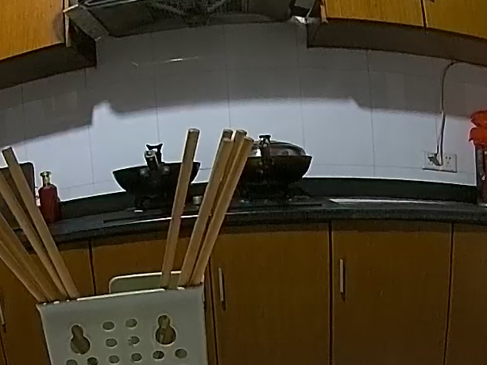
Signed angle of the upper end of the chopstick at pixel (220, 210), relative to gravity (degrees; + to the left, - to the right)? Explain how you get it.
Ends: upper (247, 134); lower (194, 286)
Axis, lower to upper (right, down, forward): (0.32, -0.93, -0.18)
Up: (-0.05, -1.00, 0.01)
Result: -21

